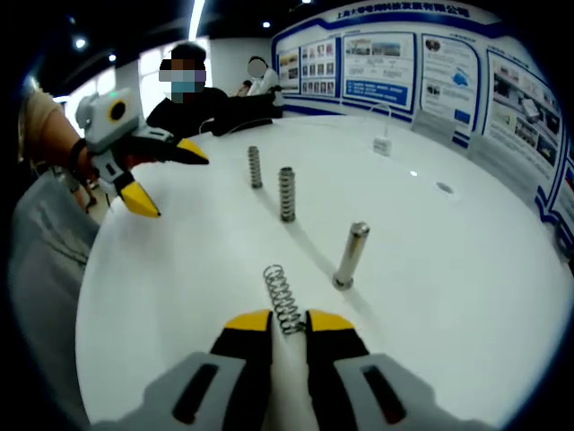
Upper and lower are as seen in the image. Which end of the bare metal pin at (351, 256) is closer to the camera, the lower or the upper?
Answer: the upper end
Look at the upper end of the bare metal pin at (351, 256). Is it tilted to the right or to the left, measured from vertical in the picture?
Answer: to the right
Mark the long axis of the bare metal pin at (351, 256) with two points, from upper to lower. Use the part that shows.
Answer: (361, 222) and (339, 289)
